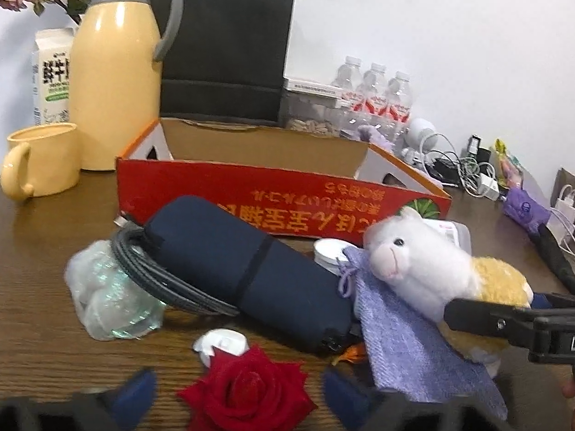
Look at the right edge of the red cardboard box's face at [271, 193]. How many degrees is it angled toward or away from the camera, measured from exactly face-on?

away from the camera by 9°

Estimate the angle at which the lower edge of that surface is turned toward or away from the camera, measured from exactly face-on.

away from the camera by 24°

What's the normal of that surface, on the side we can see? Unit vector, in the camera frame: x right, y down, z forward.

(0.17, 0.46, -0.87)

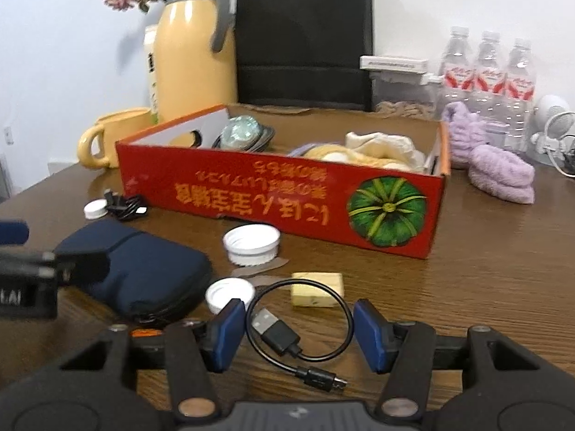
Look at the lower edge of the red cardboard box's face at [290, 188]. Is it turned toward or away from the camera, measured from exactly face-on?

away from the camera

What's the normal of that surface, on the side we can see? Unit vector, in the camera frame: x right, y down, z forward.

(-0.39, 0.46, -0.80)

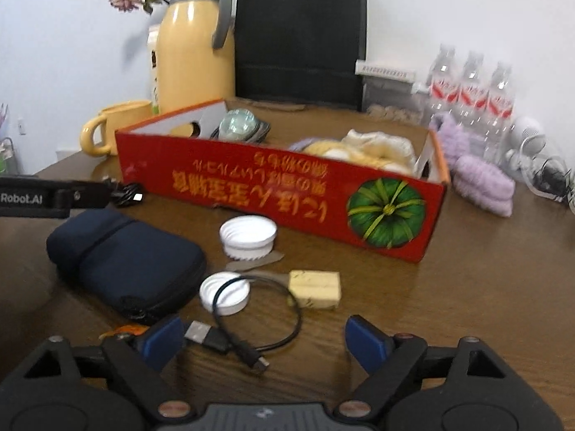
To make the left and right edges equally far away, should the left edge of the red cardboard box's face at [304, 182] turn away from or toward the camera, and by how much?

turn it toward the camera by 21°

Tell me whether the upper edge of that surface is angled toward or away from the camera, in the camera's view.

toward the camera

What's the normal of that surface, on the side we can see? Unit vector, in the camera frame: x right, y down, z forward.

(-0.38, 0.46, -0.80)

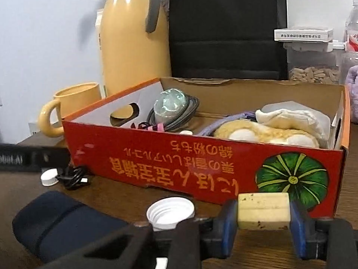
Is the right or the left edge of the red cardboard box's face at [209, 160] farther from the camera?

the left edge

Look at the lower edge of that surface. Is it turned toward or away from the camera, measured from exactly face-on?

away from the camera

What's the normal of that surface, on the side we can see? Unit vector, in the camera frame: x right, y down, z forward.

(-0.52, 0.42, -0.75)

